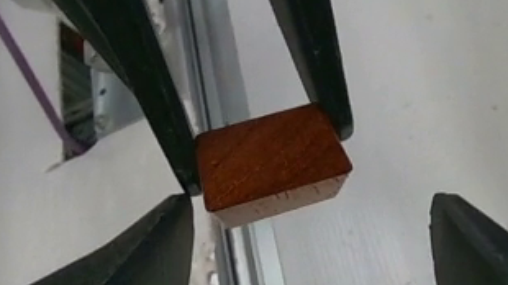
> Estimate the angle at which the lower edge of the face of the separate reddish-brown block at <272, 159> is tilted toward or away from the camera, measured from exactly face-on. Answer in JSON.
{"direction": "toward", "degrees": 37}
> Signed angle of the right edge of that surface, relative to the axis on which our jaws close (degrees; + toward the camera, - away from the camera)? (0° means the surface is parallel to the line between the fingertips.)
7
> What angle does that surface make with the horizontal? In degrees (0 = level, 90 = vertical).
19 degrees.
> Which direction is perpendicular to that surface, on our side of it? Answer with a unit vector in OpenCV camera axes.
(-0.21, -0.61, -0.77)
